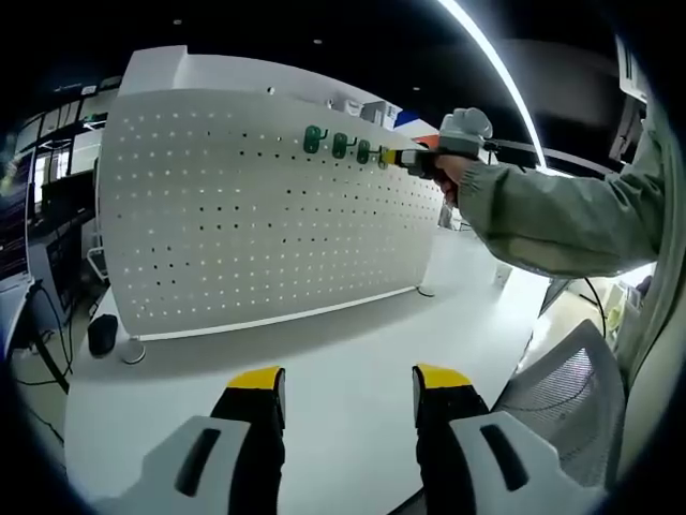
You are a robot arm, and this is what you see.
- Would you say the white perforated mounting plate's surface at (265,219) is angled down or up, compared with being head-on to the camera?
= Down.
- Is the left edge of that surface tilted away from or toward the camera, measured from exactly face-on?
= Toward the camera.
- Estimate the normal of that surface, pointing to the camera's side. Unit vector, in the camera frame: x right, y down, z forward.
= [0.56, 0.35, -0.75]
